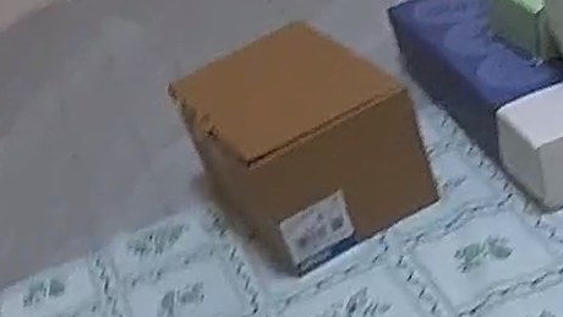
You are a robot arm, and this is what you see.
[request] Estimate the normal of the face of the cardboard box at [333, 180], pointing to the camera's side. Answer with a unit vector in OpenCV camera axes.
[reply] x=0.37, y=0.35, z=-0.86
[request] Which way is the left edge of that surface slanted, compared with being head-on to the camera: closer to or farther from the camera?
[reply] Closer
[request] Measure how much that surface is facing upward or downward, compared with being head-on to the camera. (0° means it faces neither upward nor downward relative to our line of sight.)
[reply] Down by 24 deg
